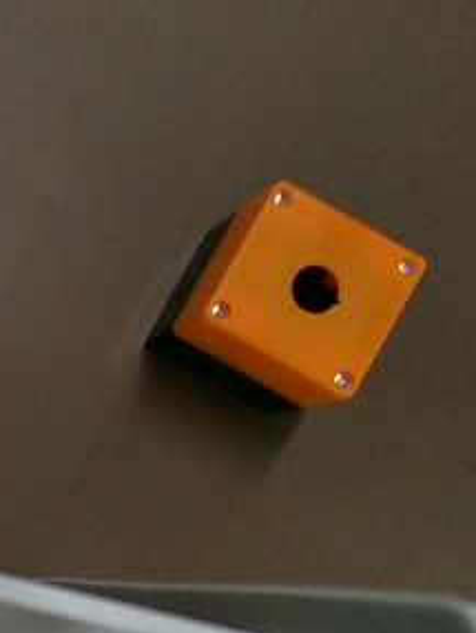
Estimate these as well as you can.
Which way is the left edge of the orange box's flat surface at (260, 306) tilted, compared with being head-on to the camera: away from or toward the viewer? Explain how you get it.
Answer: Normal (right, down, forward): [0.47, -0.22, -0.86]
Result: toward
